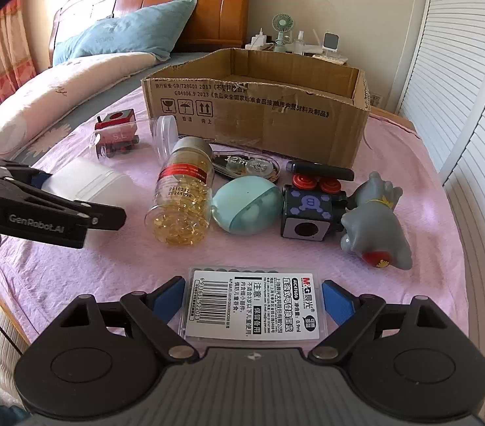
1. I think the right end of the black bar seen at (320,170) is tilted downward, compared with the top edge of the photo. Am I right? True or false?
true
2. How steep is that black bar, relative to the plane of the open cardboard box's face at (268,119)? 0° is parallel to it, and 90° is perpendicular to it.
11 degrees
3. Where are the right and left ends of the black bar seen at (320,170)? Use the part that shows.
(354,176) and (286,166)
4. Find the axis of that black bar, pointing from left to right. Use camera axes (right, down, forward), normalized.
[0.98, 0.12, -0.13]
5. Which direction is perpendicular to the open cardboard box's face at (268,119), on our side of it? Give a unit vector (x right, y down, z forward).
[-0.36, 0.69, -0.63]
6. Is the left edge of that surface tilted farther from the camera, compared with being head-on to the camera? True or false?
true
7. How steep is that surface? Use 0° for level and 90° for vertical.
90 degrees
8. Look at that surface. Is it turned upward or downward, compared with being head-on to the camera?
downward
